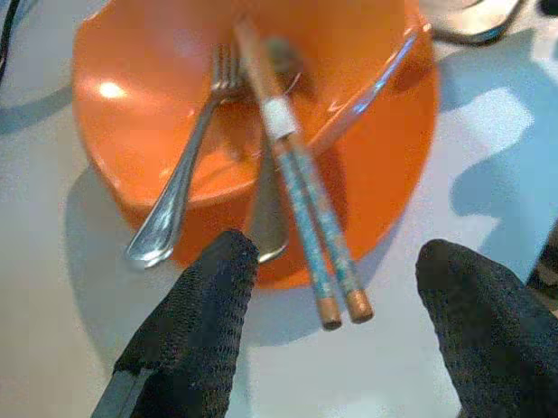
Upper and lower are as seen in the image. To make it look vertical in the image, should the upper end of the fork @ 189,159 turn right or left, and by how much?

Turn it left by 25 degrees.

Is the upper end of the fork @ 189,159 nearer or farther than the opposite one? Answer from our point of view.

Farther.

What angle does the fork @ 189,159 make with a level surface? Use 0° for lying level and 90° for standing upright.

24 degrees.

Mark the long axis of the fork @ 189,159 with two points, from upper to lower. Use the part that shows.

240,49 and 140,267

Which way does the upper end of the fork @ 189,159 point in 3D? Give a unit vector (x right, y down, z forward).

(0.11, -0.70, 0.70)

